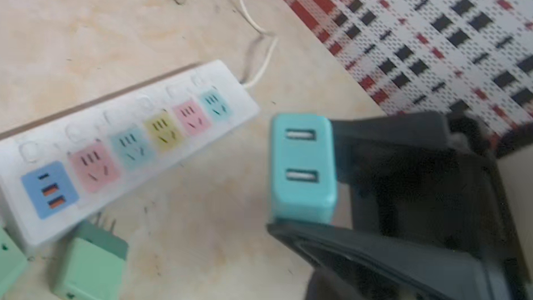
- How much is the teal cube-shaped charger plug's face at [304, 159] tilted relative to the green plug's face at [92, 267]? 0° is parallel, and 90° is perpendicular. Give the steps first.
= Normal (right, down, forward): (0.08, -0.38, -0.92)
Other normal: (0.61, -0.46, -0.65)
Result: 35°
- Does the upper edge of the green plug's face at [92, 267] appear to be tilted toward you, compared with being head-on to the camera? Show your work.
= Normal (right, down, forward): (0.61, -0.46, -0.65)
Result: Nope
